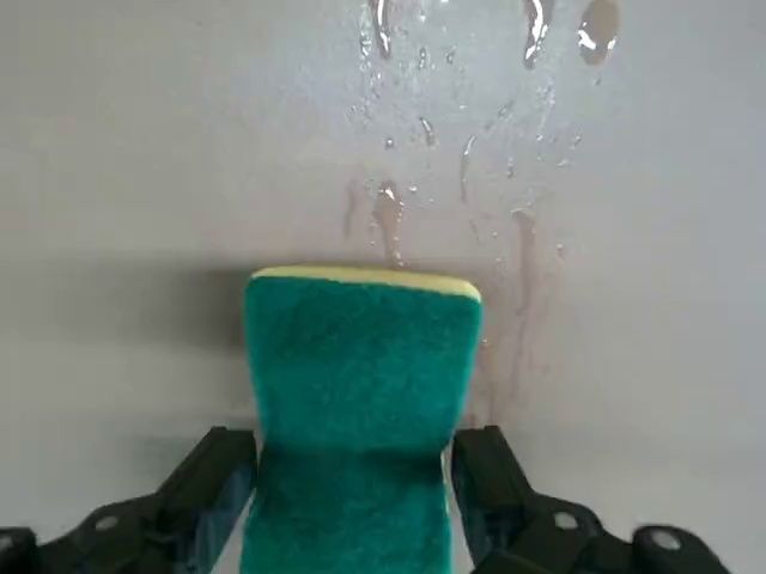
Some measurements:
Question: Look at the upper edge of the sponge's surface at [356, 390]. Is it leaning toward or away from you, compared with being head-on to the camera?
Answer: toward

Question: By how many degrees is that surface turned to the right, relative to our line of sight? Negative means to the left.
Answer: -3

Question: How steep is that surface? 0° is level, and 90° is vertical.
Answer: 1 degree

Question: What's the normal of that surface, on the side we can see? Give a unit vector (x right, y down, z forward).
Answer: (0.00, 0.21, -0.98)

